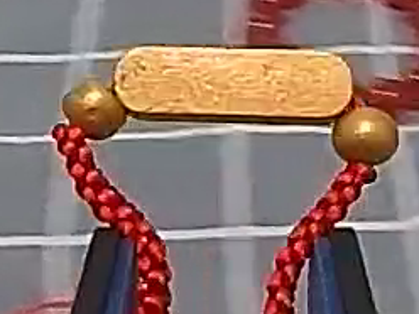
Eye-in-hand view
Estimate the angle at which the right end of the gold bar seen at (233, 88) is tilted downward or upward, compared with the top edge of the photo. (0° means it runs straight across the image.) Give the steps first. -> Ends: right (355, 92); left (112, 83)
Result: Down by 2°.
